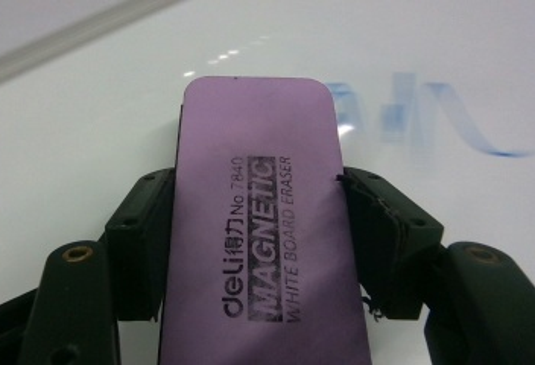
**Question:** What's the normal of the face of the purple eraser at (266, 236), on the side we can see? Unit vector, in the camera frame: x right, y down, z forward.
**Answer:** [0.11, -0.42, -0.90]

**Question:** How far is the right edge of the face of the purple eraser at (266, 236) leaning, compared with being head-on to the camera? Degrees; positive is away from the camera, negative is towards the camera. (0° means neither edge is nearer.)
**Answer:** 7

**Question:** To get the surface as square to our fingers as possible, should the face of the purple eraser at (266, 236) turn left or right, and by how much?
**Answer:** 0 degrees

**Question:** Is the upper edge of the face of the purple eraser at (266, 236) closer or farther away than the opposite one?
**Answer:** Farther away

